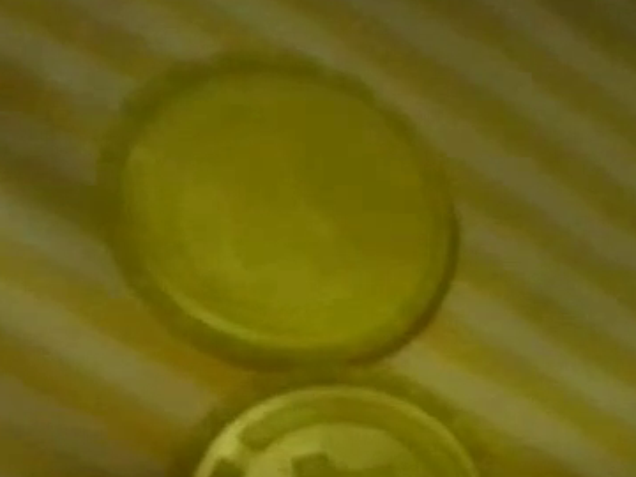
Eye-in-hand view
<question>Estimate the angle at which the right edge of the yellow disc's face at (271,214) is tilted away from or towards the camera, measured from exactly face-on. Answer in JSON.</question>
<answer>{"direction": "towards", "degrees": 5}</answer>
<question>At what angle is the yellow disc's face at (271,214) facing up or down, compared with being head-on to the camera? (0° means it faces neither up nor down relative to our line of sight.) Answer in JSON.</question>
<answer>{"direction": "up", "degrees": 15}</answer>
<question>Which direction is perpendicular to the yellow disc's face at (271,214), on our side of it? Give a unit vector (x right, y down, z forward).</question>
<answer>(-0.06, -0.24, -0.97)</answer>
